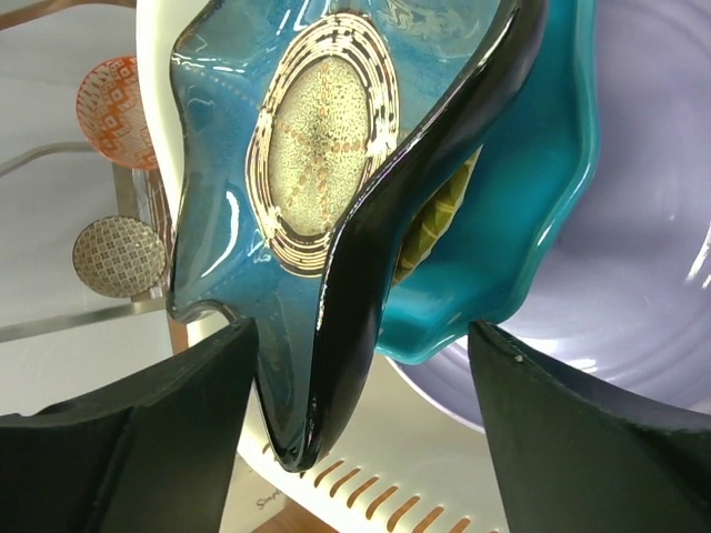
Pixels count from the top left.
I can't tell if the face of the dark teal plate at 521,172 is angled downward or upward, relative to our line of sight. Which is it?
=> downward
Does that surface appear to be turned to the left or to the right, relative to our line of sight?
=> to the left
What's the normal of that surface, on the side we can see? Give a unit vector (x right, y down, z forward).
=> (-0.61, 0.34, -0.71)
